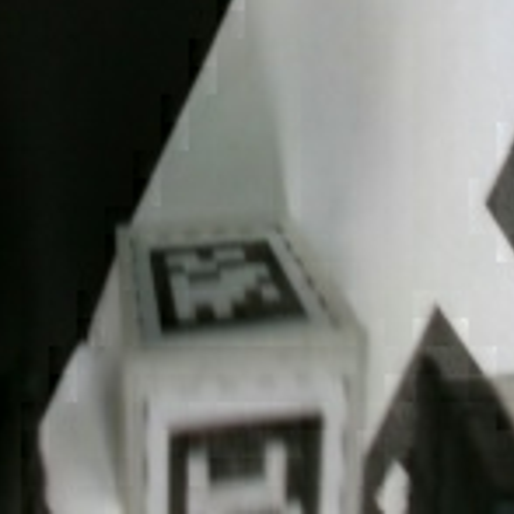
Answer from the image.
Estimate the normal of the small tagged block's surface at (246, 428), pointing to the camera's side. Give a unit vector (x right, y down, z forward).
[0.26, 0.38, -0.89]

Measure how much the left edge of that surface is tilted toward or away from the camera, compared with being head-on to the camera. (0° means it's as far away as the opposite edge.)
16 degrees toward the camera

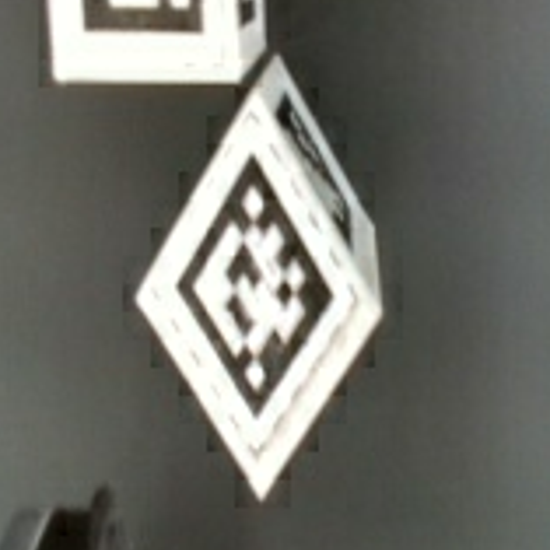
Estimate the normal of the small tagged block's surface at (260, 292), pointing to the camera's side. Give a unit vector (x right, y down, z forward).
[-0.13, 0.26, -0.96]

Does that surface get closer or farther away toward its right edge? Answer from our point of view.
closer

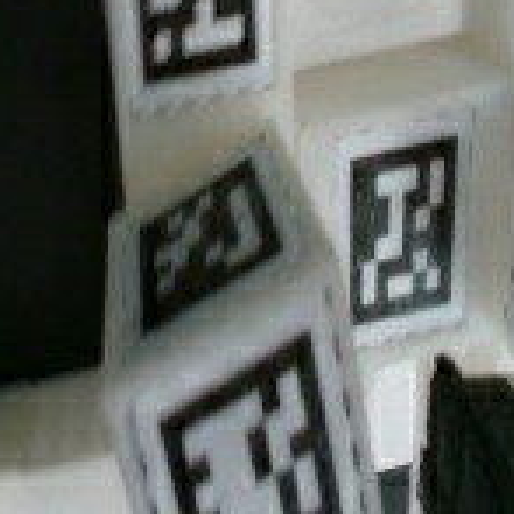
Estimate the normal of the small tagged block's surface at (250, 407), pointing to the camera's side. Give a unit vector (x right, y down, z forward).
[0.18, 0.46, -0.87]

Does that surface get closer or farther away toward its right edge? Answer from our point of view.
farther away

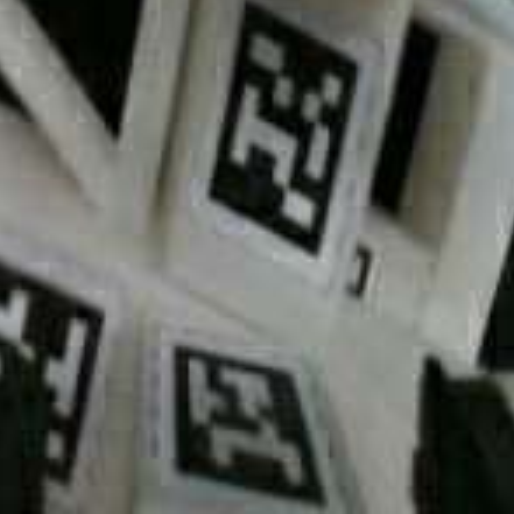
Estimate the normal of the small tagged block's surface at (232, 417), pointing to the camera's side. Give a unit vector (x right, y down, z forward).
[0.19, -0.92, -0.34]

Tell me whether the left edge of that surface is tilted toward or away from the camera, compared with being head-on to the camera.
toward the camera

